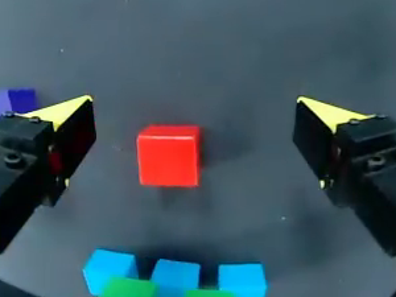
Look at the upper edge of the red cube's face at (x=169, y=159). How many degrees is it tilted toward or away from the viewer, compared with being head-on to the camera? 18 deg toward.
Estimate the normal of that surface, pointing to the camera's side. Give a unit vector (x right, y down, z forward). (-0.07, 0.28, -0.96)
